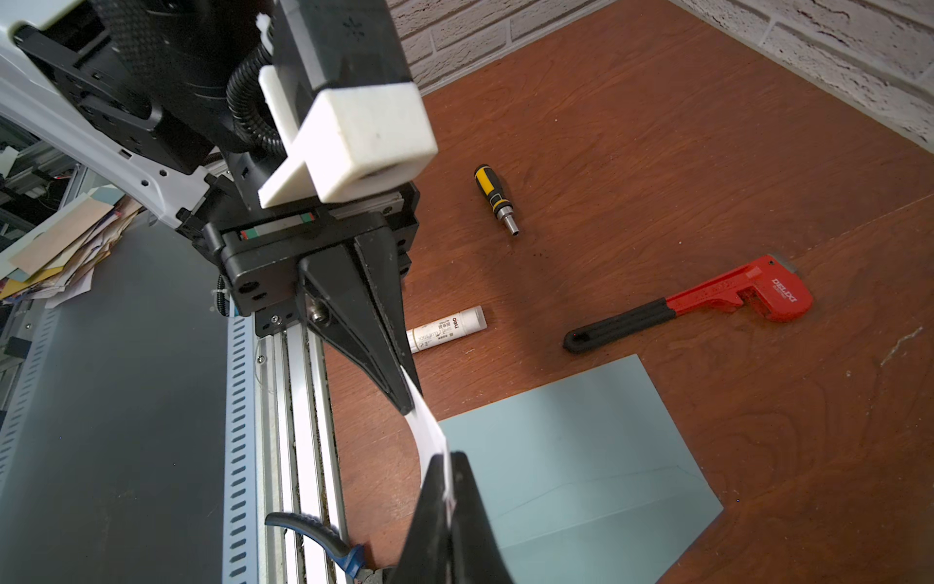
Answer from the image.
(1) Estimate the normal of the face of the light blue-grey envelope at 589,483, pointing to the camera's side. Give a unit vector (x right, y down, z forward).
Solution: [-0.19, -0.46, -0.87]
